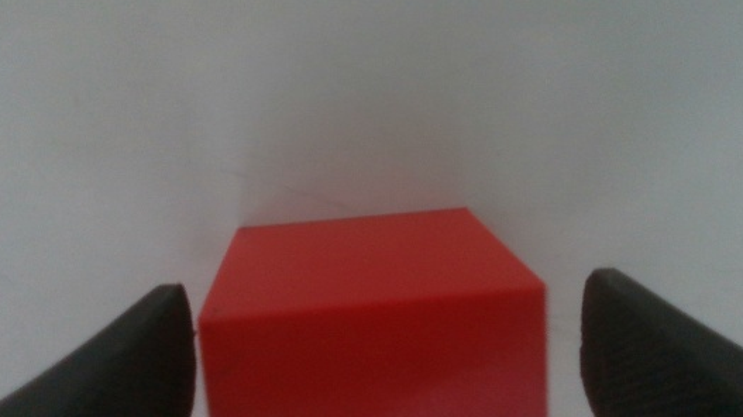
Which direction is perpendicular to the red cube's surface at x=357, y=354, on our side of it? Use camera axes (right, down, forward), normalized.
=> [0.14, 0.18, -0.97]
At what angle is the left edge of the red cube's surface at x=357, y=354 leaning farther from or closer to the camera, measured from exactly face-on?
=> 7 deg closer to the camera
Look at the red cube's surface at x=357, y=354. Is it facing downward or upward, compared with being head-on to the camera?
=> downward
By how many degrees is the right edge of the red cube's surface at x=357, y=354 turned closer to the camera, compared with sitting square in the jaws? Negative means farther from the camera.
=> -9
